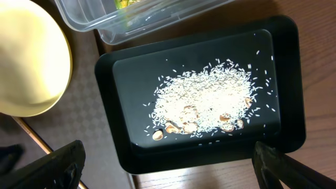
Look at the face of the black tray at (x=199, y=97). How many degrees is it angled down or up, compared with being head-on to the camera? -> 12 degrees down.
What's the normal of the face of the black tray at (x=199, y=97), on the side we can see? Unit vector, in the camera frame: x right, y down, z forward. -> (-0.07, 0.18, -0.98)
